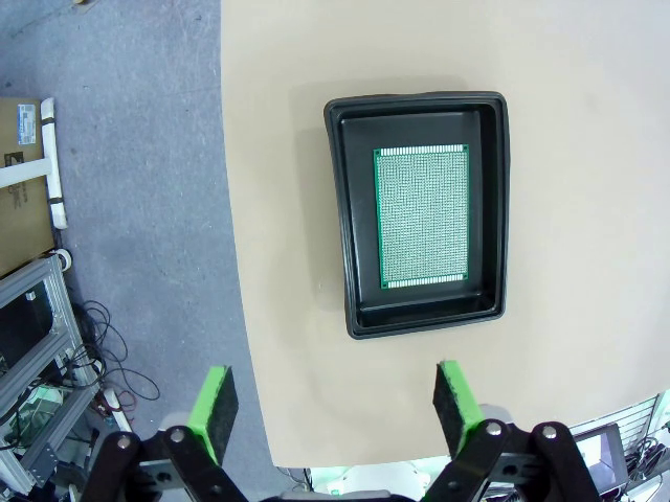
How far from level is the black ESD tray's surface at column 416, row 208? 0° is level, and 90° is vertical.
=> 0 deg.
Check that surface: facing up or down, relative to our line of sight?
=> Down.
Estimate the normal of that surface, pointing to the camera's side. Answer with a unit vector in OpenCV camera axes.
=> (0.03, 0.32, -0.95)
